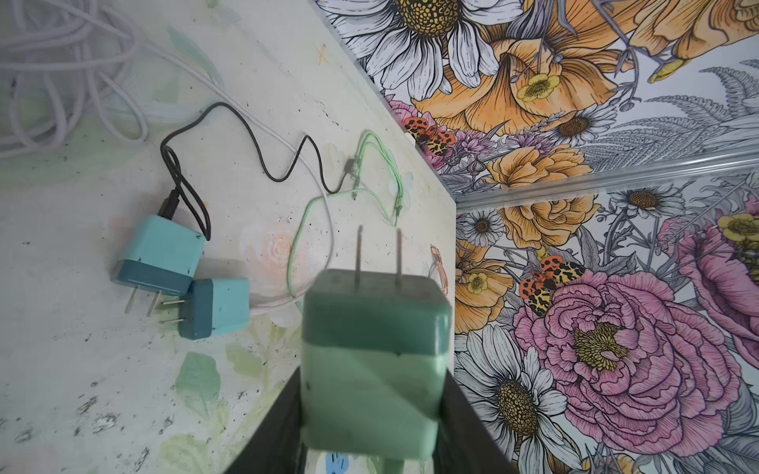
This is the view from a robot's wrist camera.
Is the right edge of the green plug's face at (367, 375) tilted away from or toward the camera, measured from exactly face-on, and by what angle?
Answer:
away by 1 degree
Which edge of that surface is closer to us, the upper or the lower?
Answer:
upper
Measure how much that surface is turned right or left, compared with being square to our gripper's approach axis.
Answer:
right by 1 degree
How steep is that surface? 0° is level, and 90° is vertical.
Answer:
55 degrees
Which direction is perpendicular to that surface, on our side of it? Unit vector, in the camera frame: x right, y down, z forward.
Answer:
[0.06, 0.14, -0.99]
